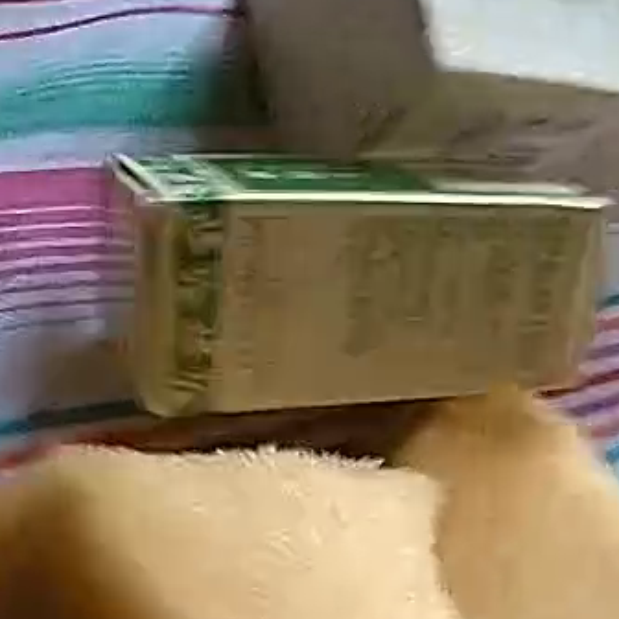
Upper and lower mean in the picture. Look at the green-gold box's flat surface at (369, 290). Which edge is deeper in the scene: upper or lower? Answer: lower
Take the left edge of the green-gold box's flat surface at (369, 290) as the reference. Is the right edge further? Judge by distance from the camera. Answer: yes
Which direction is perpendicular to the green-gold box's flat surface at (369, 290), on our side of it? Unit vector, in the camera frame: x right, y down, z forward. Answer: x=0.39, y=0.19, z=-0.90
